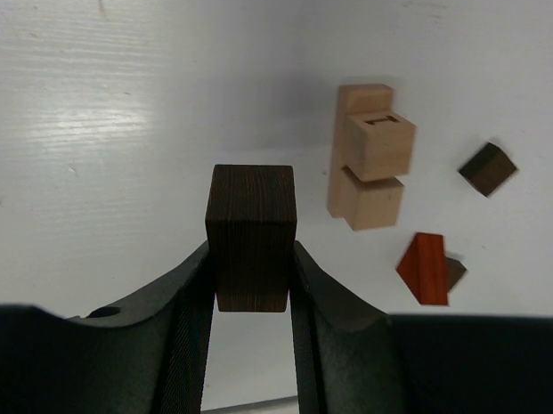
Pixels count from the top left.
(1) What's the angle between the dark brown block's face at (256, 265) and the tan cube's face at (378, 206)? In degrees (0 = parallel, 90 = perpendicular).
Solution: 17 degrees.
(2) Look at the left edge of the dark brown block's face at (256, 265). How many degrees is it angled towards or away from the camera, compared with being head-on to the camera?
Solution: Away by 3 degrees.
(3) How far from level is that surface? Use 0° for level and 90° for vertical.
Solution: 16 degrees.
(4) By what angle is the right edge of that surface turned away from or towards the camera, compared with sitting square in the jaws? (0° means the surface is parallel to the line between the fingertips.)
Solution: 0 degrees.
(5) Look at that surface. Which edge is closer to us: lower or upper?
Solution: Upper.
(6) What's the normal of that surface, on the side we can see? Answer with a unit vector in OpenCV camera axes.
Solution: [0.01, 0.71, -0.70]
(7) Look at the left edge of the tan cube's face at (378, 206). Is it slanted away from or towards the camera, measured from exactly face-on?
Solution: Towards.
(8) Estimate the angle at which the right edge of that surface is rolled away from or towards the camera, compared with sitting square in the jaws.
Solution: Away by 11 degrees.
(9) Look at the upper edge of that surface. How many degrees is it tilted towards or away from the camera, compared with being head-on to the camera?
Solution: Towards by 35 degrees.
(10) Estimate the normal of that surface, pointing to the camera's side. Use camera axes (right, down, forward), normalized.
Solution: [0.20, 0.52, -0.83]
